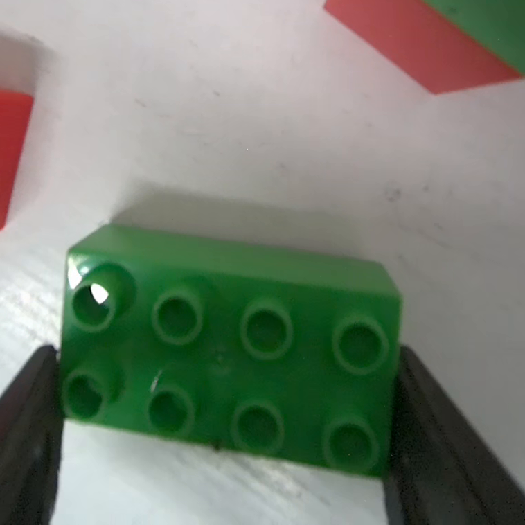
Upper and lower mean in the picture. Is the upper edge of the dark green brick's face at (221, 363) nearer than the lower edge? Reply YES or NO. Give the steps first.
Normal (right, down, forward): x=0.00, y=0.27, z=-0.96
Result: YES
